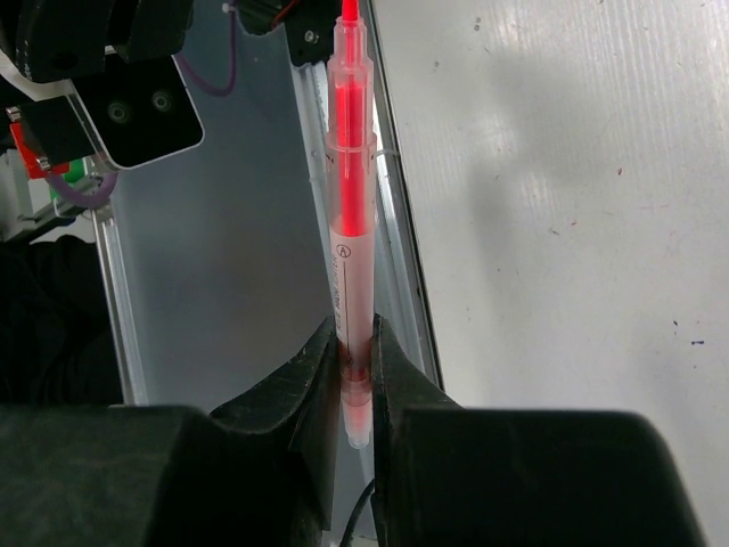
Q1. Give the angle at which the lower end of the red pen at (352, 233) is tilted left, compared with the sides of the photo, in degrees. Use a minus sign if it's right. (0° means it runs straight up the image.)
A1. -1

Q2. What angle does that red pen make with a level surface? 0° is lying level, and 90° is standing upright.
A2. 28°

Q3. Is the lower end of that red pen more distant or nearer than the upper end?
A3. more distant

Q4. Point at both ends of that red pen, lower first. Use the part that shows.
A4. (356, 448) and (347, 0)

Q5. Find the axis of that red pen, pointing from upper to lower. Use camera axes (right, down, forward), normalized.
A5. [0.00, 0.72, 0.69]

